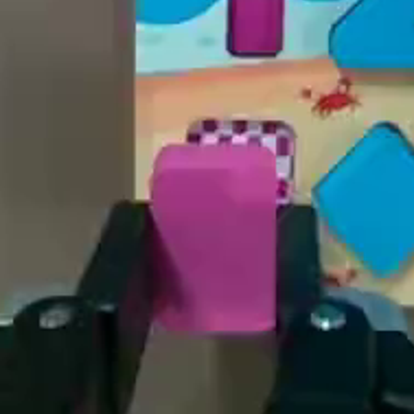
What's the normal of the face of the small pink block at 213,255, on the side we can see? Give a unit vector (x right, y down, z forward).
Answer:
x=-0.02, y=0.36, z=-0.93
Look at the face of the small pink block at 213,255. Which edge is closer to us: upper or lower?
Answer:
upper
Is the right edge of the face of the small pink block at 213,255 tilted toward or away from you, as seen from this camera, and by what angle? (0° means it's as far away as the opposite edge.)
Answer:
1° toward
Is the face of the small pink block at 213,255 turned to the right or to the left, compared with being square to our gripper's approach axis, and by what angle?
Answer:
4° right
